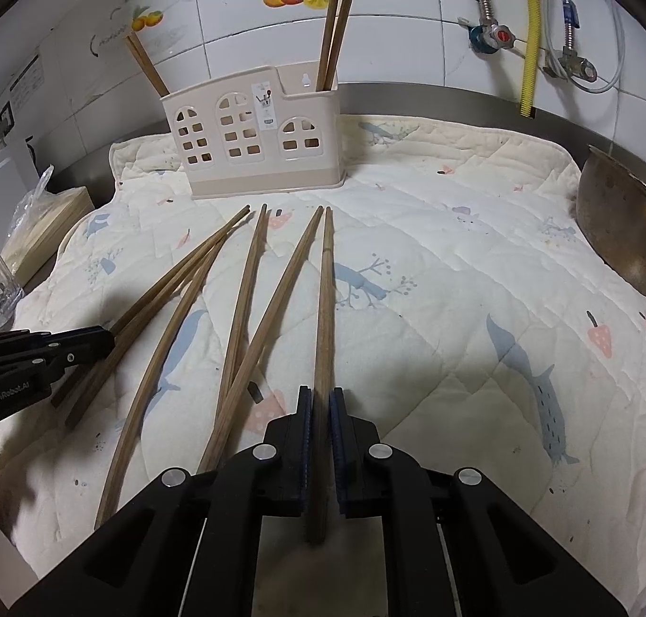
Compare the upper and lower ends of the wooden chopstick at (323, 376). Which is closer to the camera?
lower
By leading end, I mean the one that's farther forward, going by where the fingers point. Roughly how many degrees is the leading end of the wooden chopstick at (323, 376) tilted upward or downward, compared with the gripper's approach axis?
35 degrees up
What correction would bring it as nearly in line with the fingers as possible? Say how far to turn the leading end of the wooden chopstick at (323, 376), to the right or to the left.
turn it 3 degrees left
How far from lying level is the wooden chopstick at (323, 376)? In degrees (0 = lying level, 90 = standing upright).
1 degree
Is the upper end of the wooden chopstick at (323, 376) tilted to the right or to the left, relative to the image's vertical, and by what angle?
2 degrees right
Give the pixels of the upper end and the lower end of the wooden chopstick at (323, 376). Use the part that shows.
(329, 207) and (316, 543)
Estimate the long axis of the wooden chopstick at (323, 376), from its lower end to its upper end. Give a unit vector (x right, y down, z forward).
(0.03, -0.73, 0.69)
